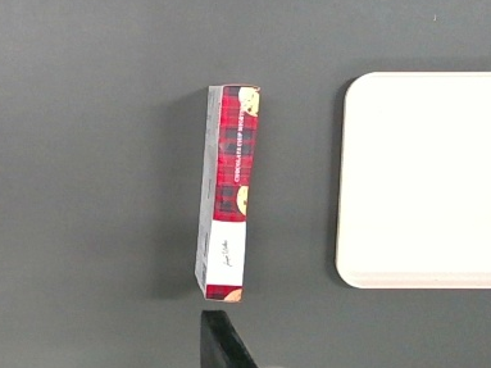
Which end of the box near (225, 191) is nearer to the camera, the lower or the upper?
upper
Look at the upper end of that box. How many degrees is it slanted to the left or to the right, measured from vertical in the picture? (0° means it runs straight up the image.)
right by 4°
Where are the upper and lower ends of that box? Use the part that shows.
(233, 84) and (216, 300)
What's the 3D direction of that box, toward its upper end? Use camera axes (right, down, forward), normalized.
[0.09, -0.99, -0.15]
